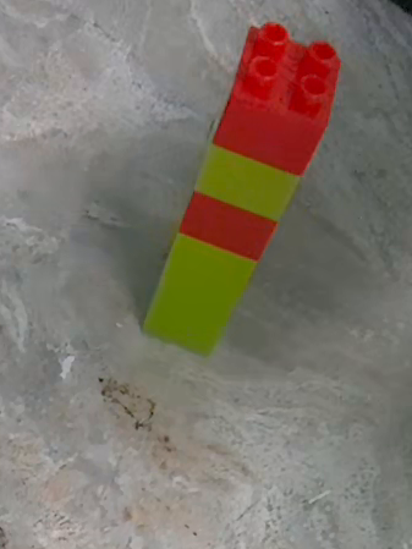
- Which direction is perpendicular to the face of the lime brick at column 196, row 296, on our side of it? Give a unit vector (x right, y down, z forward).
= (-0.19, 0.70, -0.69)
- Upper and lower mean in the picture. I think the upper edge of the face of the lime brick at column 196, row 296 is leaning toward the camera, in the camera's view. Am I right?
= Yep
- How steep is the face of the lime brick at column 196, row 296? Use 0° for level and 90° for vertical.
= 89°
